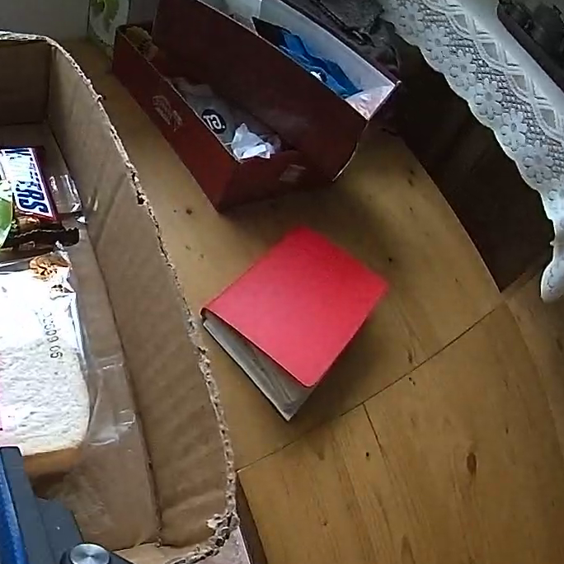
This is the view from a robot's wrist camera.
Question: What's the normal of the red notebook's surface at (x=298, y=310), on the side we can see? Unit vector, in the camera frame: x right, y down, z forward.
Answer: x=0.24, y=-0.69, z=-0.68

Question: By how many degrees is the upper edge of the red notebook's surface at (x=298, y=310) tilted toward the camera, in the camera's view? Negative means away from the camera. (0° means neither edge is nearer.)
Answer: -43

